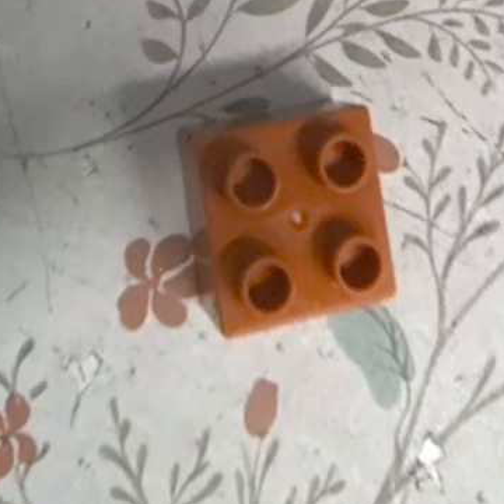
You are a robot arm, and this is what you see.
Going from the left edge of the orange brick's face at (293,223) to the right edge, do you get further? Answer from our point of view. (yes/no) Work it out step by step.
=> Normal (right, down, forward): [0.27, 0.16, -0.95]
Result: yes
